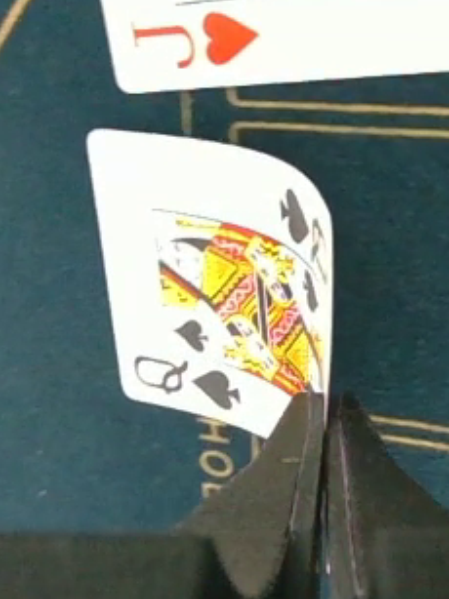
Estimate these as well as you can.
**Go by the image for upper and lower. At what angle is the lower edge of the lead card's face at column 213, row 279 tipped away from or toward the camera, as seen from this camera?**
Away by 23 deg.

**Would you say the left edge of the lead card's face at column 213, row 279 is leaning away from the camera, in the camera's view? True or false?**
True.

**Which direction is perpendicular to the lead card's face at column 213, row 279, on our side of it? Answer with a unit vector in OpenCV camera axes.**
[-0.52, 0.35, -0.77]

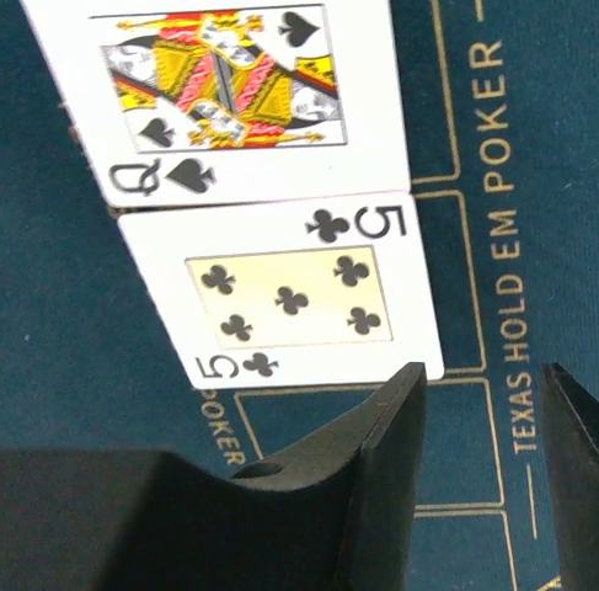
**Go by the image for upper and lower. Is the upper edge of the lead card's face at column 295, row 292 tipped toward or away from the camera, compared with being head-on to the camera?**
Toward.

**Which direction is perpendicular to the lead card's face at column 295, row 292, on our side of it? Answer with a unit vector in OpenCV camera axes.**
[-0.35, 0.47, -0.81]

